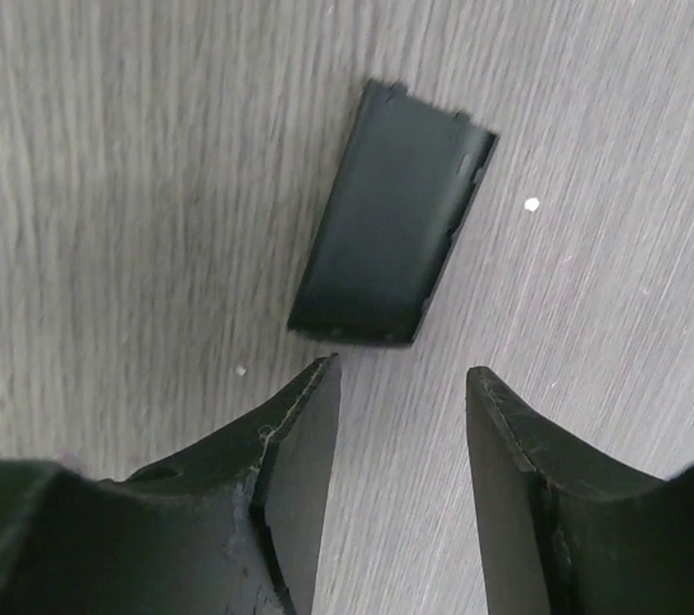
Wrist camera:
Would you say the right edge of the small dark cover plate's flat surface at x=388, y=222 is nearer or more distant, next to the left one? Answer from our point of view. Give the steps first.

Normal (right, down, forward): (0.43, 0.44, -0.79)
Result: more distant

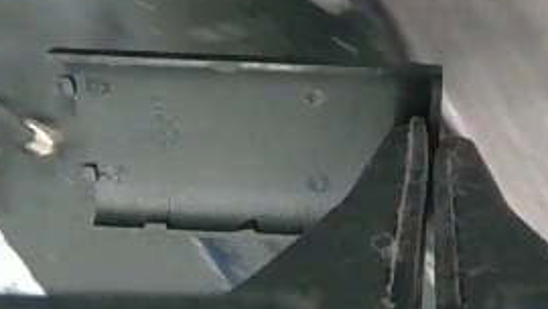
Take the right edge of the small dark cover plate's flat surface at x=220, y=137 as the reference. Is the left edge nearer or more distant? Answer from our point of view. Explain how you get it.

Normal (right, down, forward): (-0.21, 0.38, -0.90)
Result: more distant

